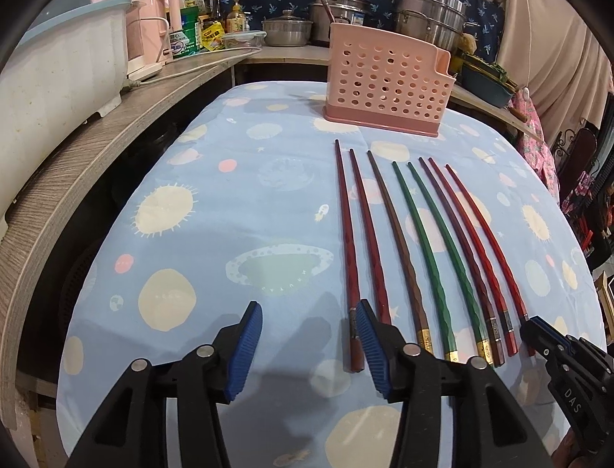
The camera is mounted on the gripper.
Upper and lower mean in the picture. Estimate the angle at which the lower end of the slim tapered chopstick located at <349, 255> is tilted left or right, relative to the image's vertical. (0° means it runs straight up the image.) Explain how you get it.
Ends: lower <355, 372>; upper <336, 139>
Result: 5° right
